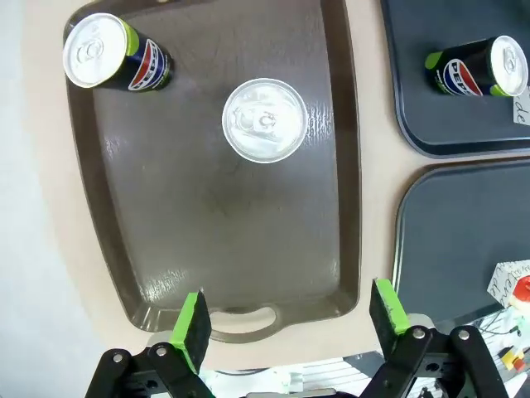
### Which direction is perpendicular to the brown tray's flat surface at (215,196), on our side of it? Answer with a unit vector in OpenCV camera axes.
(0.15, 0.29, -0.95)

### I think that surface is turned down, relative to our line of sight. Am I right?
yes

